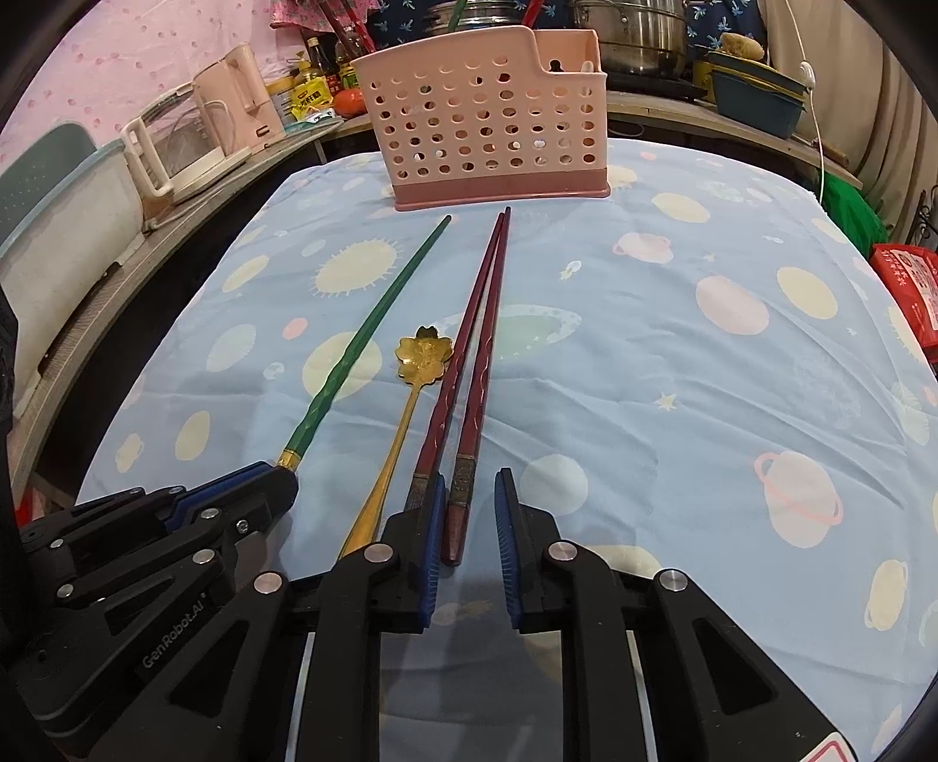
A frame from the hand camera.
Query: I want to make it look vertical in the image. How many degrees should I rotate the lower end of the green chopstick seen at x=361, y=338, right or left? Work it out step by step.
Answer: Ends: lower x=285, y=469; upper x=449, y=215
Result: Turn it 33 degrees right.
